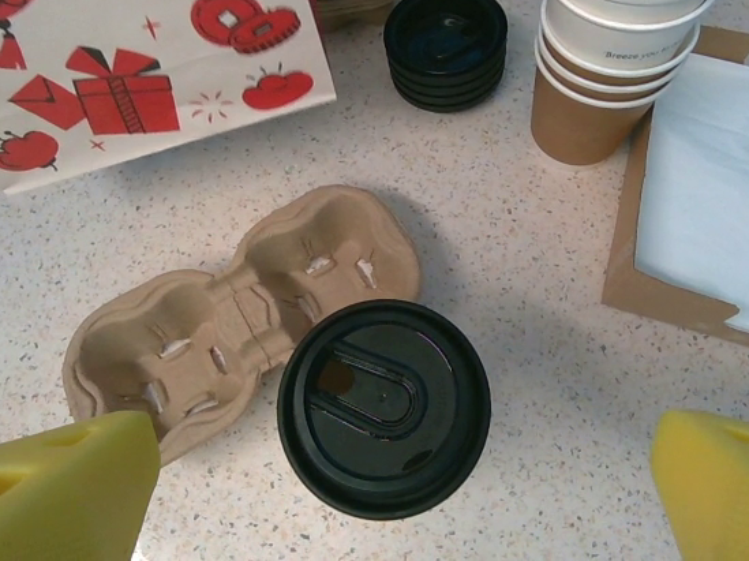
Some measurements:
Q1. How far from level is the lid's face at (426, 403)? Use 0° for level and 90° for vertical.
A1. 4 degrees

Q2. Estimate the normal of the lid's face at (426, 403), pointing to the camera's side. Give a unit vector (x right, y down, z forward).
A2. x=-0.02, y=-0.33, z=-0.94

